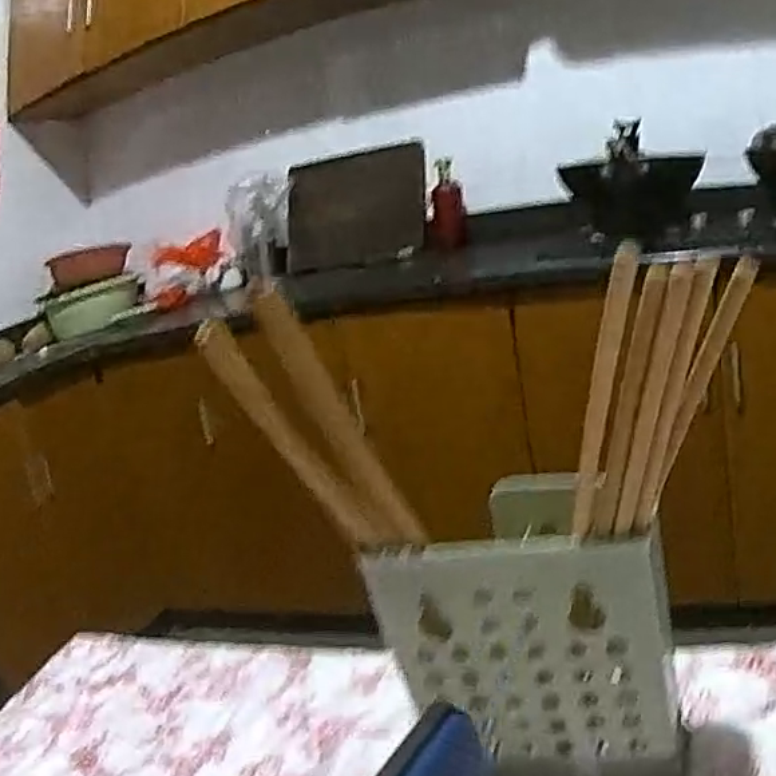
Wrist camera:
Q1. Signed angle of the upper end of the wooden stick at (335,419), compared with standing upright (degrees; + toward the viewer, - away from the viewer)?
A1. 10

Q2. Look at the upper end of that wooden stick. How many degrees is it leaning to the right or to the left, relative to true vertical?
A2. left by 19°

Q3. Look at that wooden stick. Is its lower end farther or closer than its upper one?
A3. farther

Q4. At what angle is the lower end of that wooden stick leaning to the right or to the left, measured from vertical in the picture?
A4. right by 30°

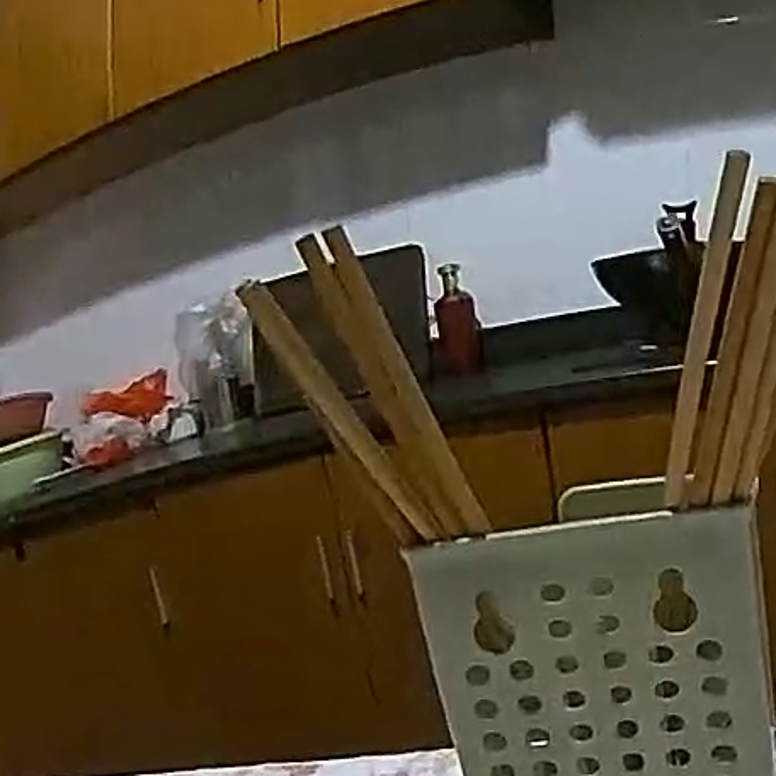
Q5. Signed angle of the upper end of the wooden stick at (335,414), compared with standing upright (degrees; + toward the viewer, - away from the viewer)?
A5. 9

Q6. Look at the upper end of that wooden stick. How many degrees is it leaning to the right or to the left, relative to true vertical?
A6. left by 25°

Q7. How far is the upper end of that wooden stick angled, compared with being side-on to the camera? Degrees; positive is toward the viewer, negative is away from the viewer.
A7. 10

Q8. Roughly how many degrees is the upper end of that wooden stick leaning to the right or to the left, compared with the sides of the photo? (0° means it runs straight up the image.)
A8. left by 35°

